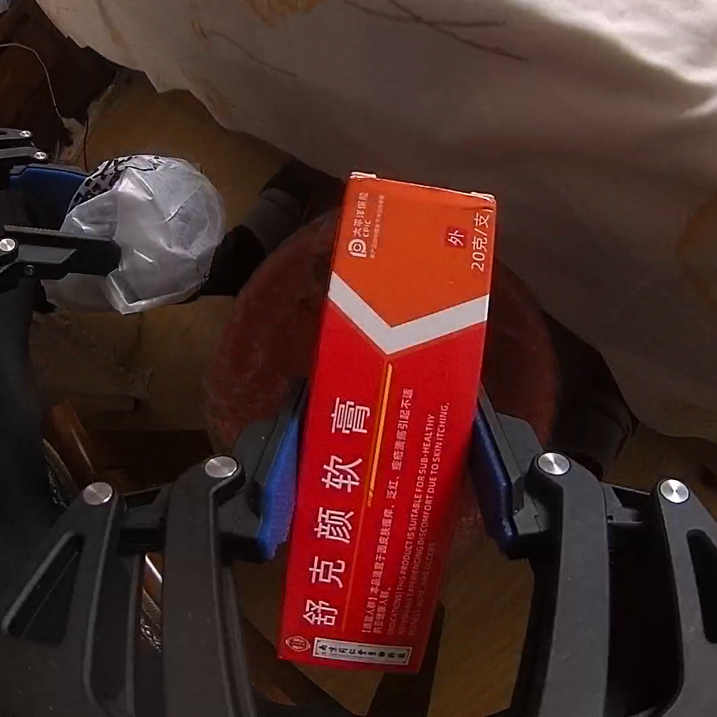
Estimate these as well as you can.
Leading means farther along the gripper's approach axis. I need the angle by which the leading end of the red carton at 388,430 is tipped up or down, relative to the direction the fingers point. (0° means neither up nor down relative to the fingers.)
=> up by 63°
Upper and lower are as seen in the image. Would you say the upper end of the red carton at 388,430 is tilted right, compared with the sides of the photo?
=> yep
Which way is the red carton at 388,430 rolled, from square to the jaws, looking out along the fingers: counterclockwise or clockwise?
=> clockwise
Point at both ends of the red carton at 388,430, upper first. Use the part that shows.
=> 421,182 and 348,671
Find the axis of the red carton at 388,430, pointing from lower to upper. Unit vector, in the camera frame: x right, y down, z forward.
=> [0.15, -0.99, 0.03]
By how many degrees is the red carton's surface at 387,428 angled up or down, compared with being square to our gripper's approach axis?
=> up by 27°
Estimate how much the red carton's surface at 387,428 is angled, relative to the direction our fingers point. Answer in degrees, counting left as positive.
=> -1
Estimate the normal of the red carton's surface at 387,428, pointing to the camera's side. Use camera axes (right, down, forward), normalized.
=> [-0.02, -0.03, -1.00]
